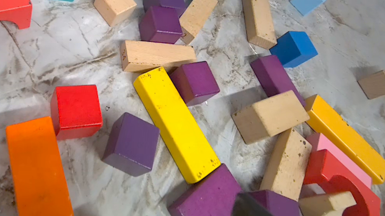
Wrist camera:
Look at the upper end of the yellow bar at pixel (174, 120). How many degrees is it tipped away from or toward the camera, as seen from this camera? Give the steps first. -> Ends: upper (146, 71); lower (206, 177)
Axis, lower to upper (right, down, forward): [-0.50, -0.86, -0.05]
Result: 3° toward
